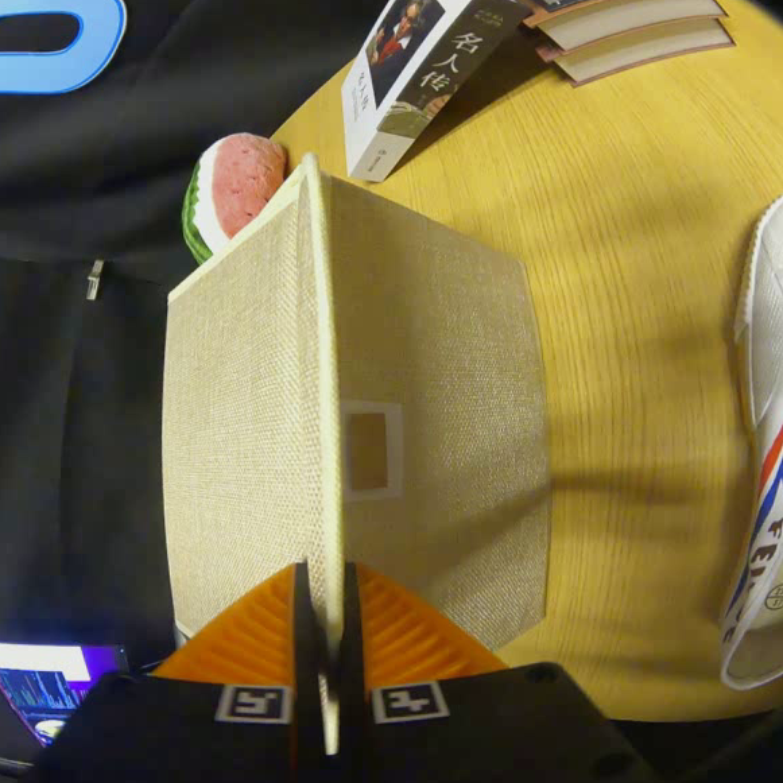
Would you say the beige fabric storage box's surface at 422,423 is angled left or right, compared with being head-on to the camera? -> right
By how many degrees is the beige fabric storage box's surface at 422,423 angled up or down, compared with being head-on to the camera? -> 6 degrees up
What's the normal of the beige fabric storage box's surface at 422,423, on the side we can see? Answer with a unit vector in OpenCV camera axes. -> x=0.71, y=-0.13, z=-0.69
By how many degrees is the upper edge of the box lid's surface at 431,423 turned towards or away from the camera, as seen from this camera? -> 6 degrees away
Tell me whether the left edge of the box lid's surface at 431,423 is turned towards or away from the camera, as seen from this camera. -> towards
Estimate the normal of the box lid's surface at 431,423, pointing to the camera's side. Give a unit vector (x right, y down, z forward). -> x=0.71, y=-0.13, z=-0.69
